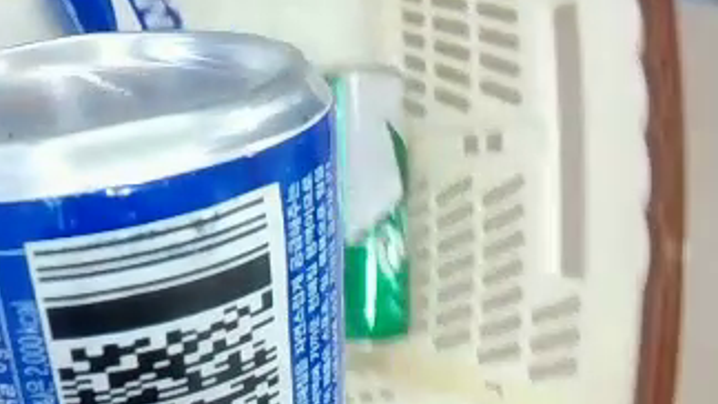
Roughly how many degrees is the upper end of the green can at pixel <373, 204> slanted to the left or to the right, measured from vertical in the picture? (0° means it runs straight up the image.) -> 3° left
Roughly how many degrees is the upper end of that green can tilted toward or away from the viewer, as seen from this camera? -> 1° toward
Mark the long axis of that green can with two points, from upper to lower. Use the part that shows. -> <363, 67> and <379, 340>
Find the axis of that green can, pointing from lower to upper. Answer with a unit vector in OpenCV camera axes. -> x=-0.06, y=-1.00, z=-0.01
